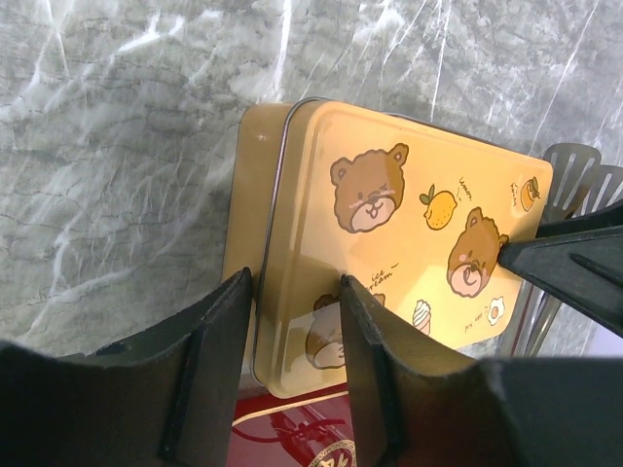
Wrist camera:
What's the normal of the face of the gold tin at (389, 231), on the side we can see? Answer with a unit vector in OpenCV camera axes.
(0.57, 0.25, -0.78)
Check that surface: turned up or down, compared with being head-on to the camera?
down
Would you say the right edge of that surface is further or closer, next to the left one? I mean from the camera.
further
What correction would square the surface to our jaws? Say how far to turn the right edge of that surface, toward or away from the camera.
turn it toward the camera by 35 deg
